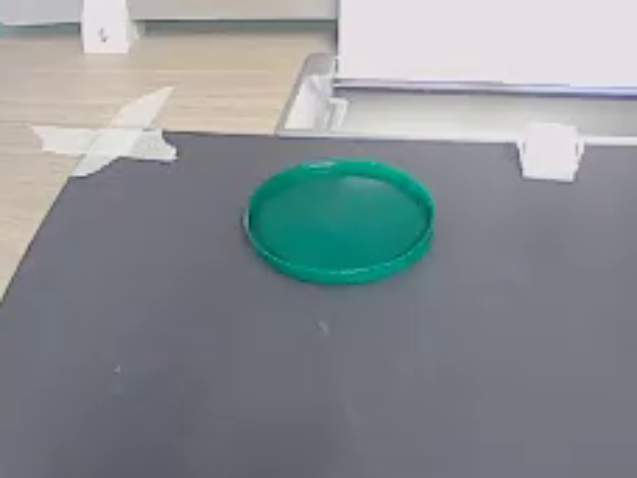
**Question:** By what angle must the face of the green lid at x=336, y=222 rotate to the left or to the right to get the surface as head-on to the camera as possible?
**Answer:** Turn it right by 7°

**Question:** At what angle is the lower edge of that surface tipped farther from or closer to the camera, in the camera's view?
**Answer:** Closer by 54°

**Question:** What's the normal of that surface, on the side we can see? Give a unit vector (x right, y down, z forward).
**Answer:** x=-0.09, y=-0.80, z=-0.60

